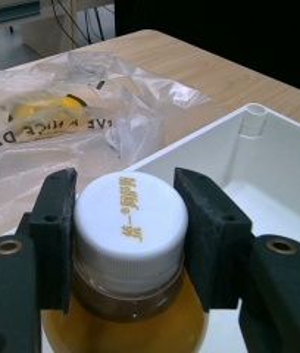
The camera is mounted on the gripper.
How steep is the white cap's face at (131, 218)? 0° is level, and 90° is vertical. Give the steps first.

Normal (right, down, forward): [0.10, -0.78, -0.62]
Up: [0.13, -0.72, -0.68]
Result: 5°

